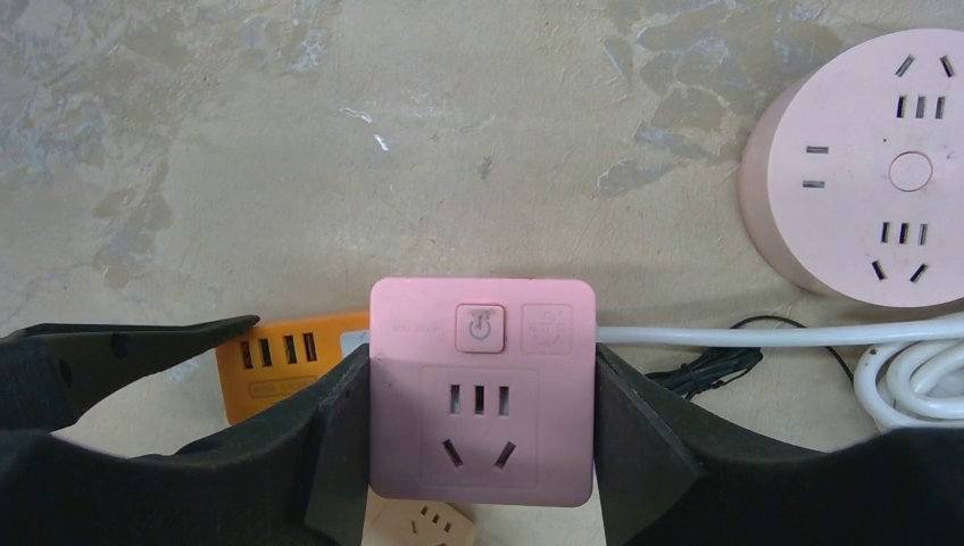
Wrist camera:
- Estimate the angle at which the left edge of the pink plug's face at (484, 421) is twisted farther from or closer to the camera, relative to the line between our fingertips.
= farther from the camera by 3 degrees
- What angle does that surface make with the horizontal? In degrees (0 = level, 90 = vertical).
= 12 degrees
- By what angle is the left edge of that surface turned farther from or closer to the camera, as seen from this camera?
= farther from the camera by 4 degrees
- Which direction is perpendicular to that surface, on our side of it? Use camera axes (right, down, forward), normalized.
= (-0.07, -0.16, -0.98)
